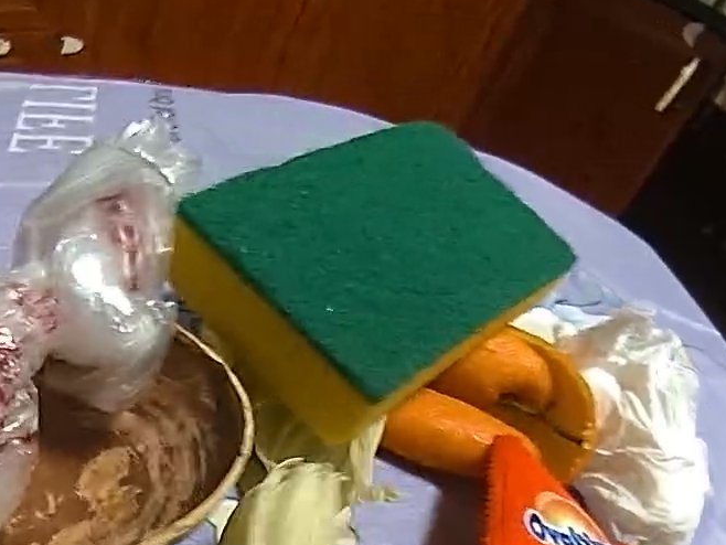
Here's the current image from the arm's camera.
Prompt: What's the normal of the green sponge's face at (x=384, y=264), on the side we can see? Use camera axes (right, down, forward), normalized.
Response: [0.34, -0.58, -0.75]

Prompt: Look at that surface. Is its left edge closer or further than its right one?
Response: Closer.

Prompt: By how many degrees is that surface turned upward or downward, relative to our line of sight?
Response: 39 degrees upward.

